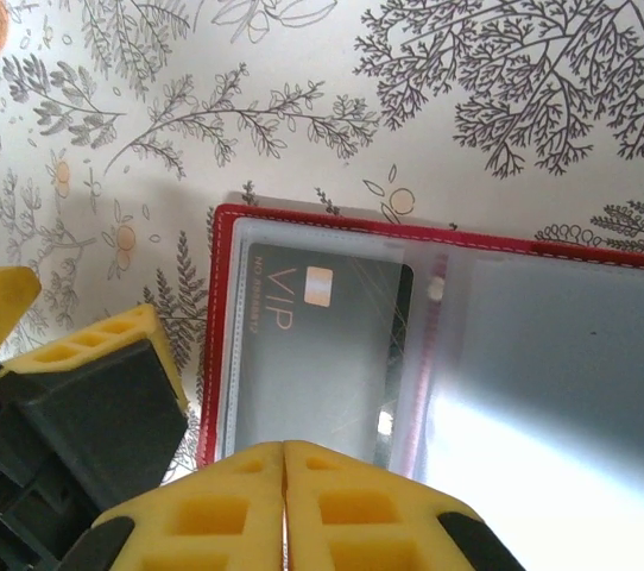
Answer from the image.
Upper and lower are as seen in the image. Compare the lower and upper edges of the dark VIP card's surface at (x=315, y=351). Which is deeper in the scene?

lower

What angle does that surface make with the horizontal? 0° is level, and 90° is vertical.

1 deg

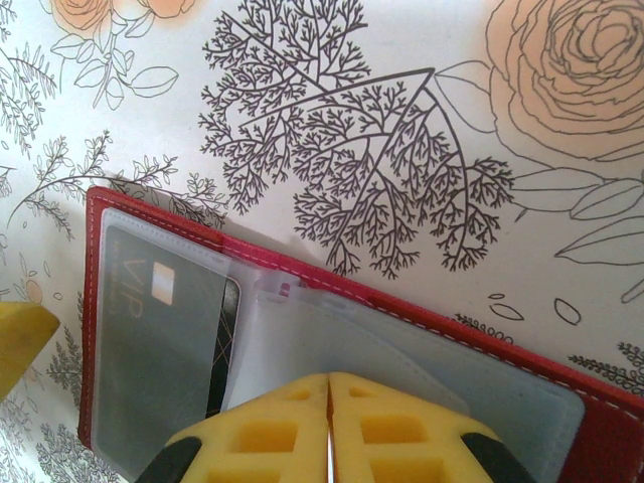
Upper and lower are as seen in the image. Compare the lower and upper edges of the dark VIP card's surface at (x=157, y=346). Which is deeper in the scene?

lower

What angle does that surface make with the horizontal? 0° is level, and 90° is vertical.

0 deg

